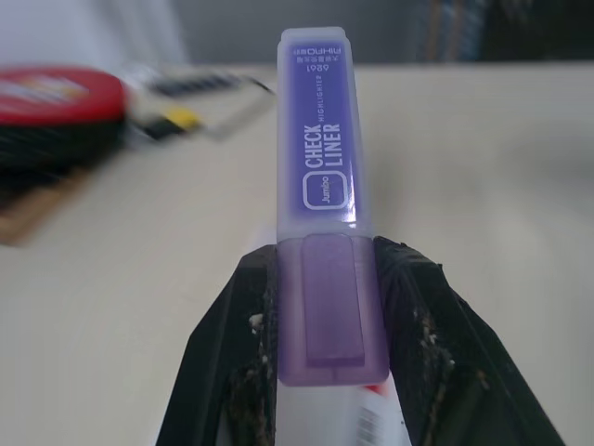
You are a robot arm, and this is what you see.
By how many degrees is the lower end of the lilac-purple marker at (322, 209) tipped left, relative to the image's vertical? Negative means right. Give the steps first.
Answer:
Ends: lower (329, 385); upper (315, 26)
Result: -2
